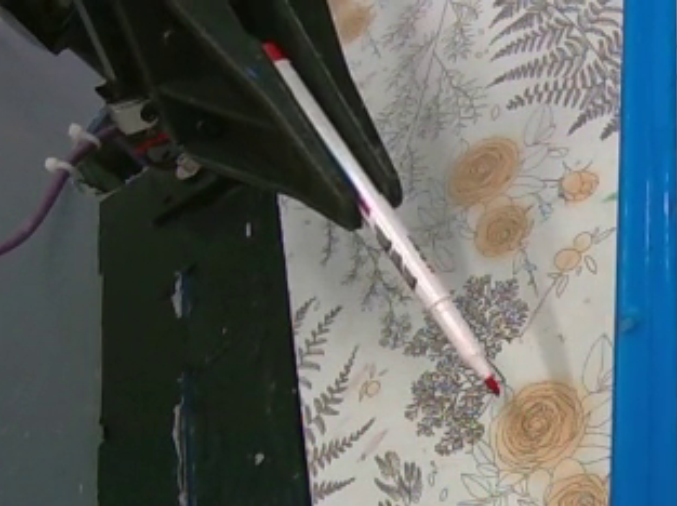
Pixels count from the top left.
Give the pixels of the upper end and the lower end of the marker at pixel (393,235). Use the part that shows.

(267,42) and (498,395)

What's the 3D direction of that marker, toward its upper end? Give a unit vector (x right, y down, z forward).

x=-0.50, y=-0.80, z=0.34

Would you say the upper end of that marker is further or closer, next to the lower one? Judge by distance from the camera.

Further

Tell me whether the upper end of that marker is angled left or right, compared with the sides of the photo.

Left

